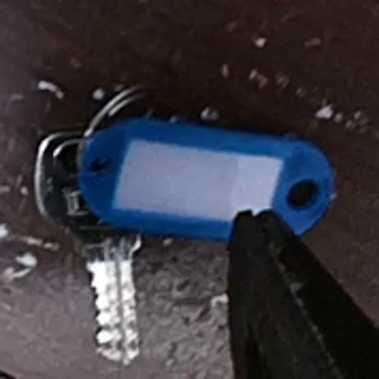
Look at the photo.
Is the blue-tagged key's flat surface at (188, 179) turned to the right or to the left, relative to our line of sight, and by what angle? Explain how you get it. Normal (right, down, forward): x=0.18, y=0.36, z=-0.91
Result: to the right by 11 degrees
